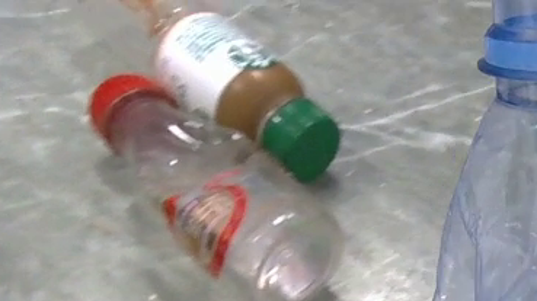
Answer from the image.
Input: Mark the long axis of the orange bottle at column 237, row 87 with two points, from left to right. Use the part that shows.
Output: column 121, row 3 and column 334, row 157
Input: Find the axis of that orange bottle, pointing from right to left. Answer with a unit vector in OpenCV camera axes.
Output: (-0.73, -0.52, 0.45)
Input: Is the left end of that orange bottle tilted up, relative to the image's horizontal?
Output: Yes.
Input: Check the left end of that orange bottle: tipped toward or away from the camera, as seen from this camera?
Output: Away.
